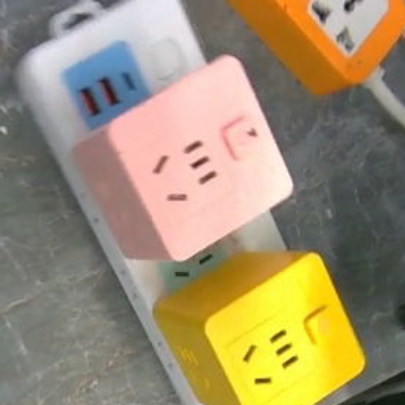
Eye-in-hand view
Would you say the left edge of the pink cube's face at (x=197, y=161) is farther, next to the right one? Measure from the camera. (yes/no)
No.
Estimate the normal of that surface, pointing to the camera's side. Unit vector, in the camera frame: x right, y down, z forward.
(0.41, -0.06, -0.91)
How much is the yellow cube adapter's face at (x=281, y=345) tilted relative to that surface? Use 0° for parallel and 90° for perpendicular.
1 deg.
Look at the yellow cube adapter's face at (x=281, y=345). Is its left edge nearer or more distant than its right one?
Nearer.
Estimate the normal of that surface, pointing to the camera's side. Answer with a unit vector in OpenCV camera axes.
(0.40, -0.07, -0.91)
